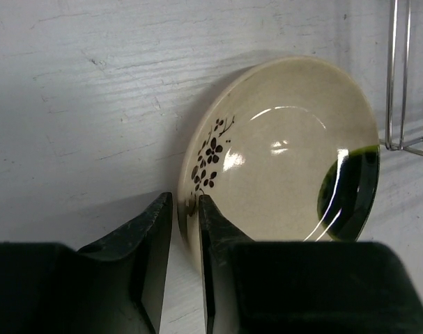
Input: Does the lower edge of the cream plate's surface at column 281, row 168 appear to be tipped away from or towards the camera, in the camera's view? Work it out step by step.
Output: Normal (right, down, forward): x=0.42, y=0.20, z=-0.88
Result: Away
